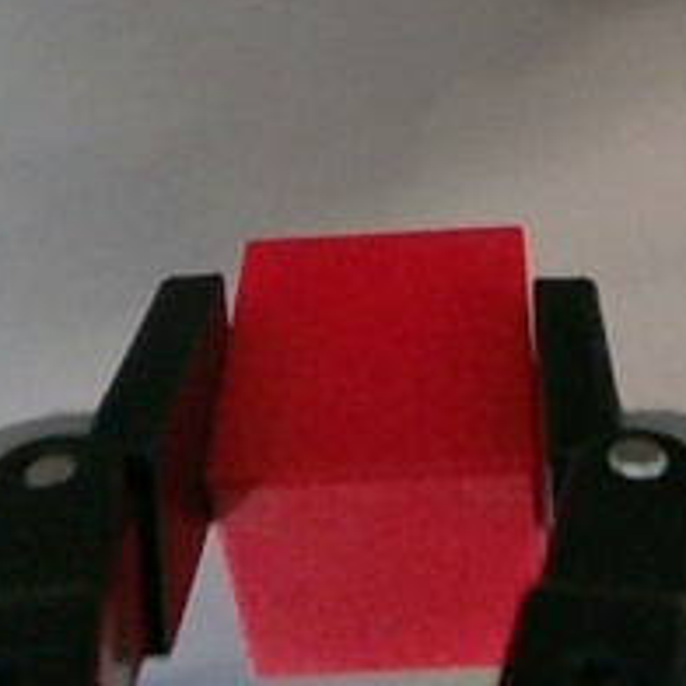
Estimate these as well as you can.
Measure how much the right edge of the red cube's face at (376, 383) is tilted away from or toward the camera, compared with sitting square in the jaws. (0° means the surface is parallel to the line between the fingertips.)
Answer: 2° toward the camera
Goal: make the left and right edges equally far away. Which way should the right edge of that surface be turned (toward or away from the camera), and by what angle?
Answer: Turn it 6° away from the camera
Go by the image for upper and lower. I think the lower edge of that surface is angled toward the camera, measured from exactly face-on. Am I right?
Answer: Yes
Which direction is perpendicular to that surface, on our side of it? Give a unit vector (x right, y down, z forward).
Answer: [-0.09, -0.68, -0.73]
